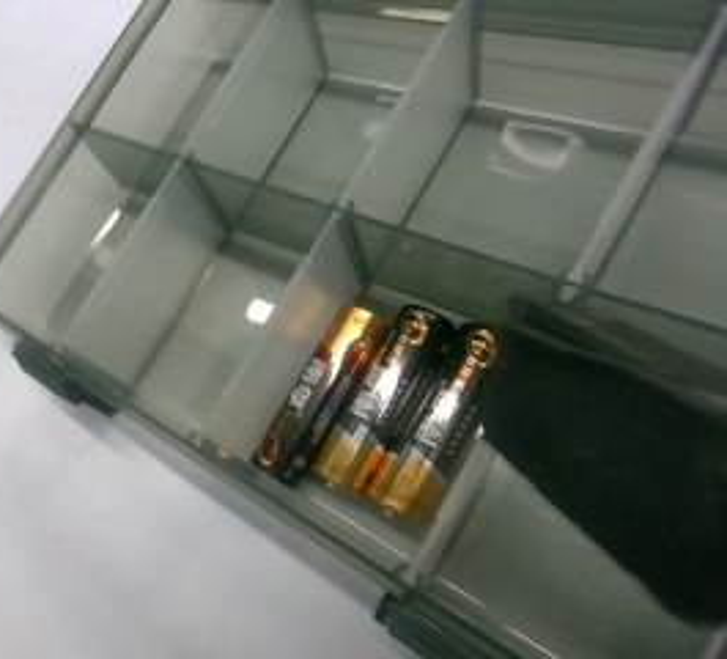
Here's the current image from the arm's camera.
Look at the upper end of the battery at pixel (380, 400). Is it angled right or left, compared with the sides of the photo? right
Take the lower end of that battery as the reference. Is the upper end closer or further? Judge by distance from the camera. further
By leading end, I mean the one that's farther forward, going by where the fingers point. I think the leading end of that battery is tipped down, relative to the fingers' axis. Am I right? nope
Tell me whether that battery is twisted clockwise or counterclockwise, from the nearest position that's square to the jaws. clockwise
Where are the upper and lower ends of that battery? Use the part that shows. (432, 311) and (330, 487)
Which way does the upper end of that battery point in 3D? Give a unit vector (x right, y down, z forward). [0.47, -0.84, 0.27]
